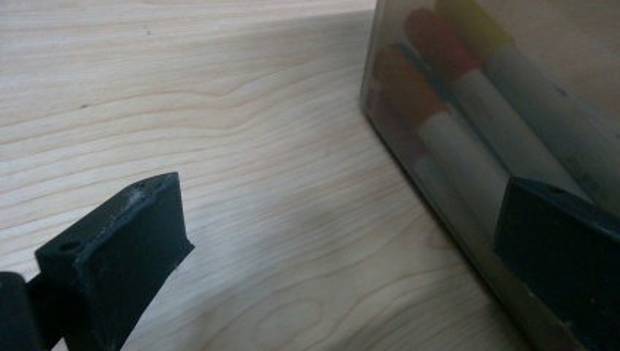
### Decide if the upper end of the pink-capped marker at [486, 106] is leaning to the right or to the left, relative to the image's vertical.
to the left

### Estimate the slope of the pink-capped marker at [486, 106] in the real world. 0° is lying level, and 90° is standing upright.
8°

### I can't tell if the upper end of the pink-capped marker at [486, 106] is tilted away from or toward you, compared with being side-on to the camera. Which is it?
away from me

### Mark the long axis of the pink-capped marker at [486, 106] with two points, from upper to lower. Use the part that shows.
[412, 13] and [568, 208]

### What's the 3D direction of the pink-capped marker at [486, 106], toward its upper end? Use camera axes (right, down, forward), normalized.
[-0.40, -0.84, 0.37]

